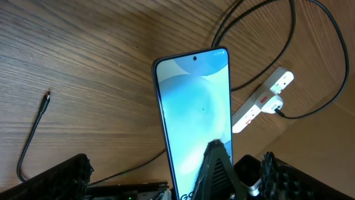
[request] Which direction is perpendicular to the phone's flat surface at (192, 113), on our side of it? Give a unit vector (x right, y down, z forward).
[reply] [0.44, 0.26, -0.86]
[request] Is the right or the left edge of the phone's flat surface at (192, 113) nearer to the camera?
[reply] Left
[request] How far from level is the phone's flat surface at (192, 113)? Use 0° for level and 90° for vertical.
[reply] 25°
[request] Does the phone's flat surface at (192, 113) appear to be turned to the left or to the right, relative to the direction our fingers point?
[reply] Right
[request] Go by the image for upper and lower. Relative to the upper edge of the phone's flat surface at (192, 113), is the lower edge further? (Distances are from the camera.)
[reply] Yes
